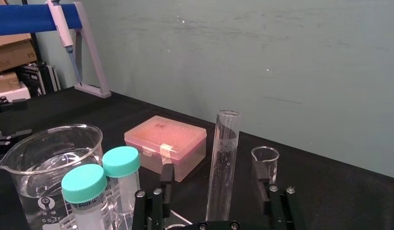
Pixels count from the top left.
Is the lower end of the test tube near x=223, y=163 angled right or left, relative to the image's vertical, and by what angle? Left by 6°.
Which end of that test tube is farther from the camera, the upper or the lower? The lower end.
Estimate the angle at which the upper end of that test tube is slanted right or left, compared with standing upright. Right by 6°.
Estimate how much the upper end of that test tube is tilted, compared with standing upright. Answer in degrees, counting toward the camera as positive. -11
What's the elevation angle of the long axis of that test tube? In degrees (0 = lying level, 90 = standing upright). 78°.
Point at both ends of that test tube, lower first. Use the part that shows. x=217, y=222 and x=229, y=110
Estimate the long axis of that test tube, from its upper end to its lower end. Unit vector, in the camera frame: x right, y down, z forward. [-0.07, 0.95, 0.29]
